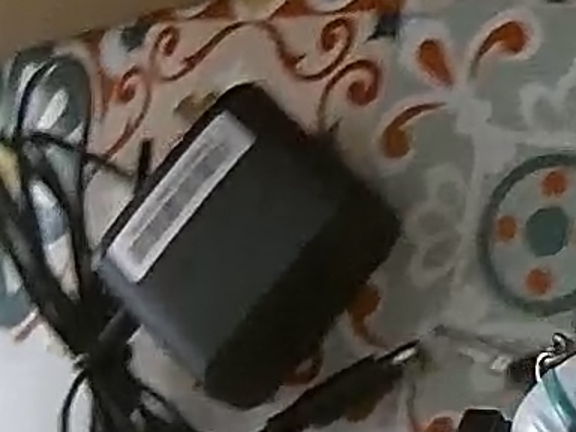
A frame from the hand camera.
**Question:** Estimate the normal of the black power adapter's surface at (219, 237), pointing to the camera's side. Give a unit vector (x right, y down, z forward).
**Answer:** x=-0.42, y=-0.34, z=-0.84

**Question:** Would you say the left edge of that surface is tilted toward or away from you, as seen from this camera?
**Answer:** away from me

